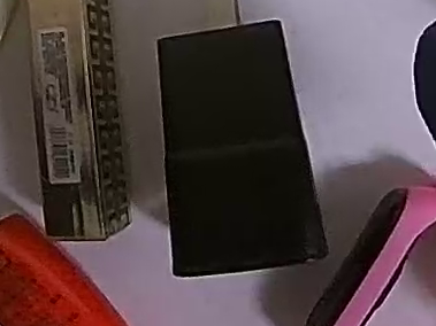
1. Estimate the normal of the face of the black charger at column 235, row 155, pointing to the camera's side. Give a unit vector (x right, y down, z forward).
(-0.11, 0.02, -0.99)
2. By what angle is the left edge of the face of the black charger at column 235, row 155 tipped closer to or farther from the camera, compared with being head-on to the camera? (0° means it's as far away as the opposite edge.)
farther from the camera by 5°
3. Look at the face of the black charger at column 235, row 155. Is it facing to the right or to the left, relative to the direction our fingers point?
to the left
